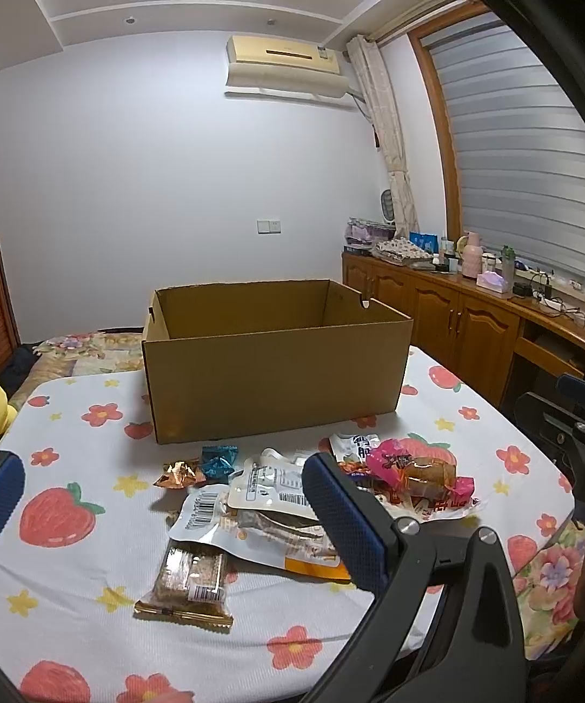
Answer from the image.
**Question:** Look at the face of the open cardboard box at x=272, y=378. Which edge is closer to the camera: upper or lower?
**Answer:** Upper

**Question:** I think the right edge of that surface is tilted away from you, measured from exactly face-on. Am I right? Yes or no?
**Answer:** Yes

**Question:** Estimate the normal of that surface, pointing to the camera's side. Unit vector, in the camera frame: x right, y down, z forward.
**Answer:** [0.34, 0.42, -0.84]

